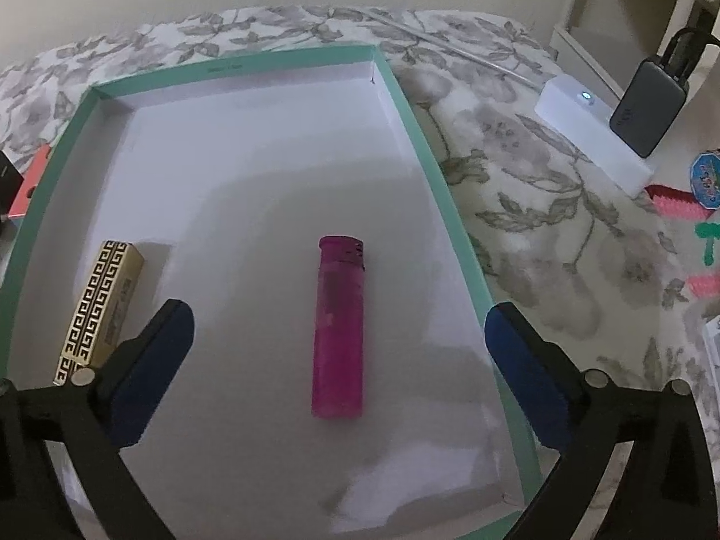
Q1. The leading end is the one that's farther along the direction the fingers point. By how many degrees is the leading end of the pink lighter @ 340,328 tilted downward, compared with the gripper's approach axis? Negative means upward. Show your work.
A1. Ends: upper 341,235; lower 339,419
Axis, lower to upper (right, down, forward): x=-0.02, y=-0.91, z=0.42
Fingers: x=-0.06, y=-0.44, z=0.89
Result: -39

